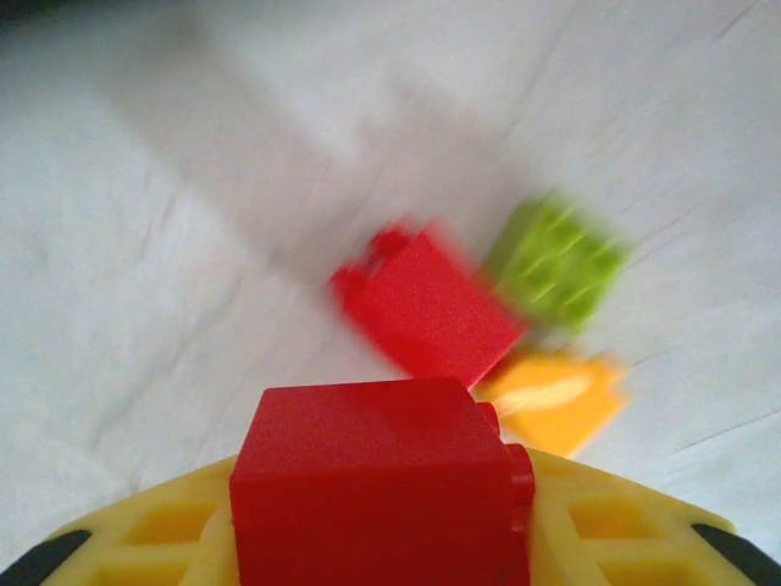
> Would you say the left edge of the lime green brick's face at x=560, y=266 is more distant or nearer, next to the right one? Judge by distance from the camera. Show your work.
Normal (right, down, forward): x=0.13, y=0.05, z=-0.99
Result: nearer
